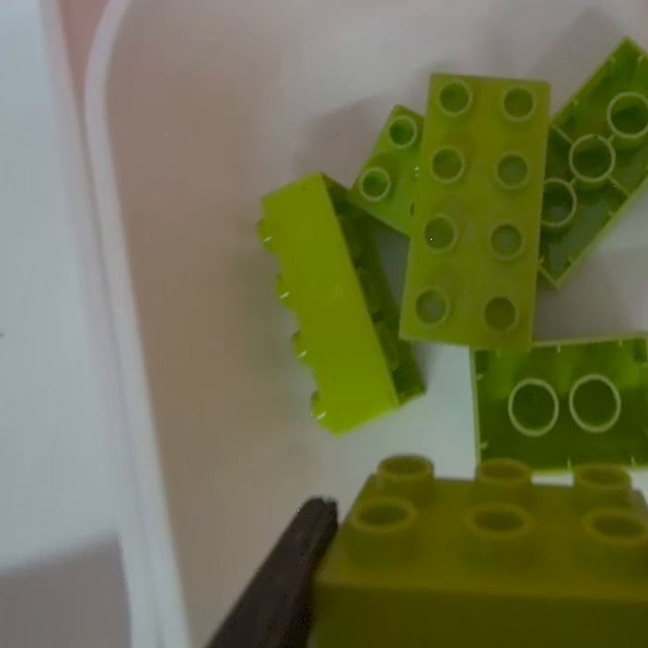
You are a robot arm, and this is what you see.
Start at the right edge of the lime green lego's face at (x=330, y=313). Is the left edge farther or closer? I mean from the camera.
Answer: Farther.
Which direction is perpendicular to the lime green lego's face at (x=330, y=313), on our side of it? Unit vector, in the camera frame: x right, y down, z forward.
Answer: [-0.35, 0.00, -0.94]
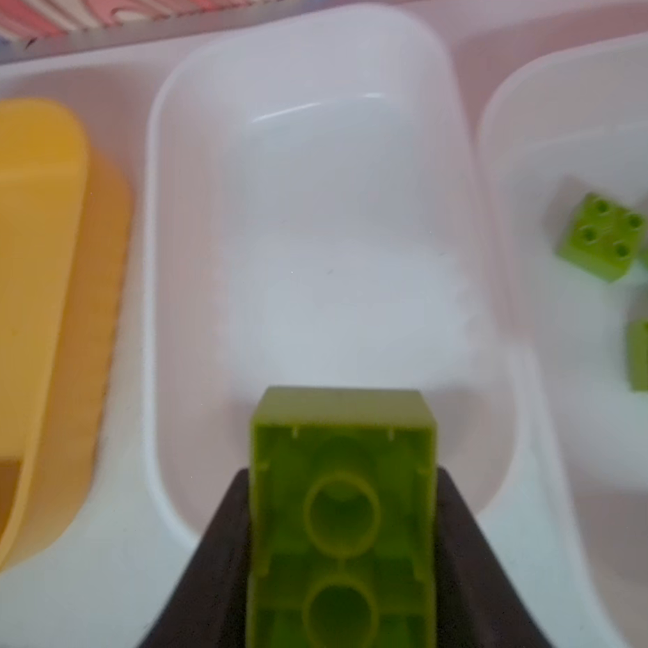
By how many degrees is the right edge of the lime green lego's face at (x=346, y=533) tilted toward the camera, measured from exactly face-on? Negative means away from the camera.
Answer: 2
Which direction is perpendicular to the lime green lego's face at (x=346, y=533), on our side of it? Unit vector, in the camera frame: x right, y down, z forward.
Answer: [-0.08, 0.08, -0.99]
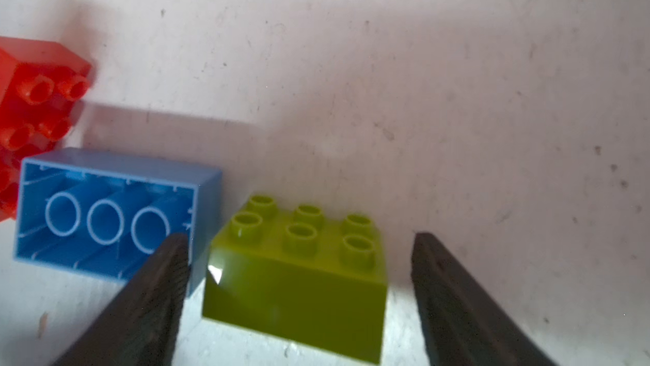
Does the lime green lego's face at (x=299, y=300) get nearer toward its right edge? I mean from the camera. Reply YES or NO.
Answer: YES
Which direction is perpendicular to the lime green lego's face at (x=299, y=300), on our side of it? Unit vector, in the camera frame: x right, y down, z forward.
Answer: [-0.09, 0.27, -0.96]
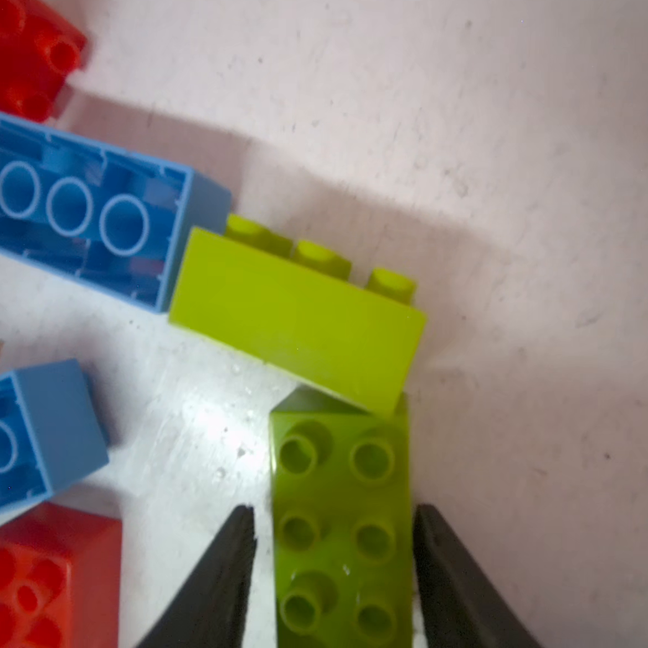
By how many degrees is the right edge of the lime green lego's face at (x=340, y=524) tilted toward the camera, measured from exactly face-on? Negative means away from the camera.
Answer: 5
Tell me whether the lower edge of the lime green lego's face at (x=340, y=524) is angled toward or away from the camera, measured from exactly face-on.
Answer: Away.
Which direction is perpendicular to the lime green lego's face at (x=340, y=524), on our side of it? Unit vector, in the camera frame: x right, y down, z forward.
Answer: [-0.12, 0.10, -0.99]
